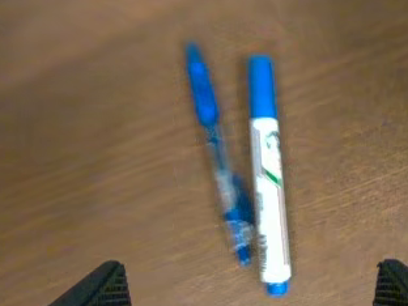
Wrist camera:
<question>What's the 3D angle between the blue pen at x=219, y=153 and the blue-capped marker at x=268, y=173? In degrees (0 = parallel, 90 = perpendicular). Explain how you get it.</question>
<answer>Ends: lower x=251, y=264; upper x=188, y=43
Axis, upper to lower (right, down, forward): x=0.27, y=0.96, z=-0.12
Other ends: upper x=258, y=56; lower x=278, y=296
Other axis, lower to upper: x=-0.07, y=-0.99, z=0.08
Result: 12°</answer>
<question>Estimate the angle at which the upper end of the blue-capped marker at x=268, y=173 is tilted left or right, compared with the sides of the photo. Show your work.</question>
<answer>Ends: upper x=258, y=56; lower x=278, y=296
Result: 5° left</answer>
